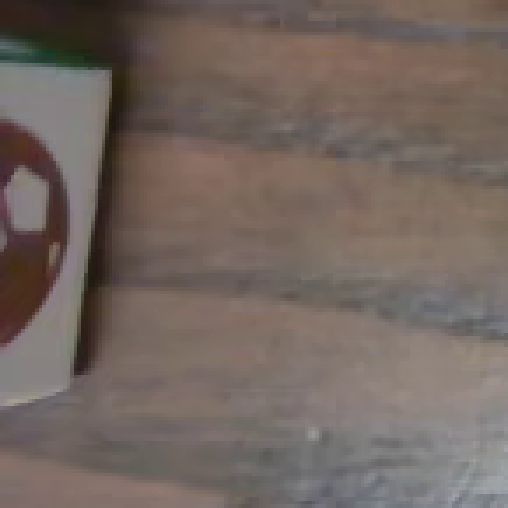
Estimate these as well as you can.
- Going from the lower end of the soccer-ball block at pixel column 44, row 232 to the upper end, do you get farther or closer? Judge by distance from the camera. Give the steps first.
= Ends: upper column 56, row 53; lower column 33, row 406
Axis, lower to upper (right, down, forward): [0.14, -0.95, -0.28]
Result: closer
